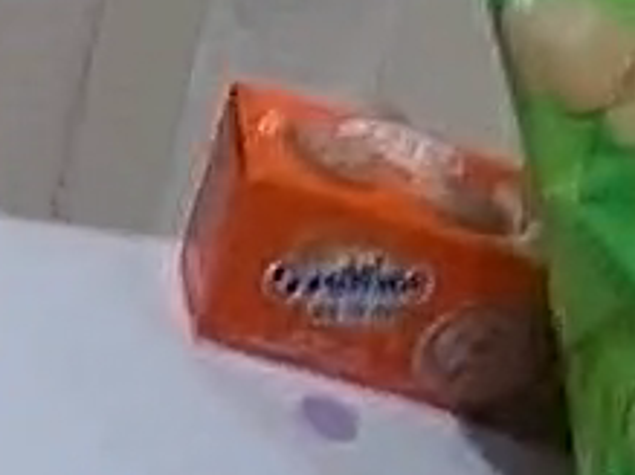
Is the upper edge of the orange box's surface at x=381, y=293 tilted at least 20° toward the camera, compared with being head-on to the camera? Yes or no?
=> yes
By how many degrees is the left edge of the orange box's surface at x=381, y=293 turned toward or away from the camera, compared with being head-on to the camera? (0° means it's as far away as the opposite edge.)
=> 6° toward the camera
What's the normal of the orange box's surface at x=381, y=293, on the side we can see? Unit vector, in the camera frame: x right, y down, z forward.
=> [0.06, 0.56, -0.82]
